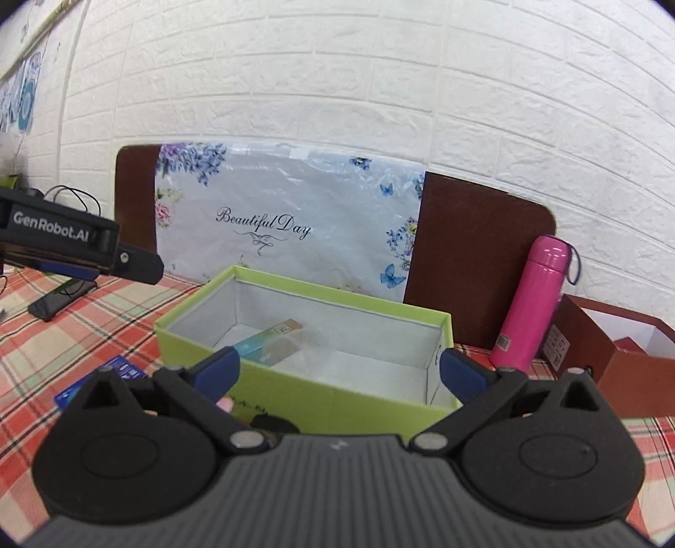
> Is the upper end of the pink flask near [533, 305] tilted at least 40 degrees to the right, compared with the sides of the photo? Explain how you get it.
Ends: upper [555, 237]; lower [505, 372]
Result: No
